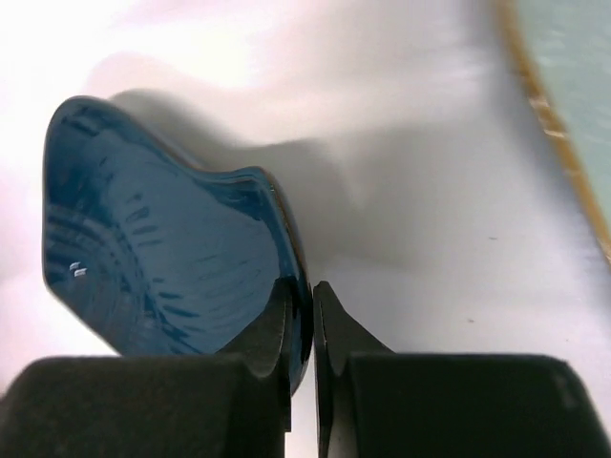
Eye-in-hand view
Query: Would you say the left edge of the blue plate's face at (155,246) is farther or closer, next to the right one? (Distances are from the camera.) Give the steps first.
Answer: Normal (right, down, forward): [-0.43, 0.24, -0.87]
Result: Farther.
